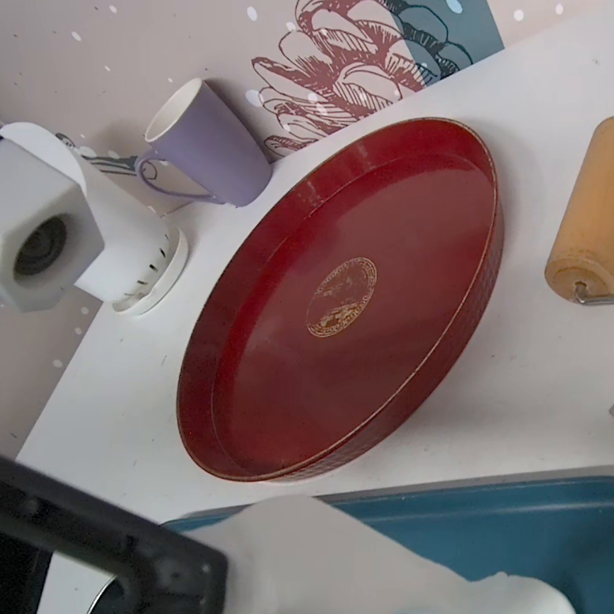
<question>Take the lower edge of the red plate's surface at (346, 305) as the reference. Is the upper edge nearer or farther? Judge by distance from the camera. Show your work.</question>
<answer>Normal (right, down, forward): (-0.68, -0.56, -0.48)
Result: farther</answer>
